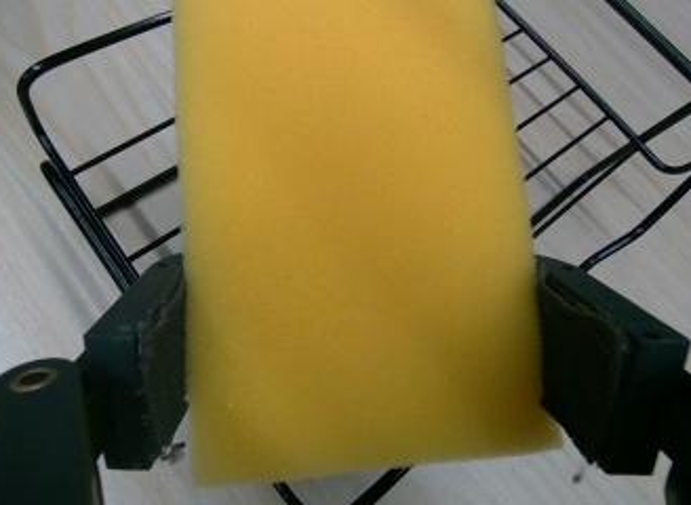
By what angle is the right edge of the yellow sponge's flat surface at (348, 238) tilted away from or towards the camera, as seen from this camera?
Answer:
4 deg away
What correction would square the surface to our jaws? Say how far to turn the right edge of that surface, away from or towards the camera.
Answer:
0 deg
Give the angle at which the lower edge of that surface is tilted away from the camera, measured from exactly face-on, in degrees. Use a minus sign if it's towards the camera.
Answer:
-7
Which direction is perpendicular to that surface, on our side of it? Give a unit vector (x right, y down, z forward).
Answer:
[0.07, -0.09, -0.99]
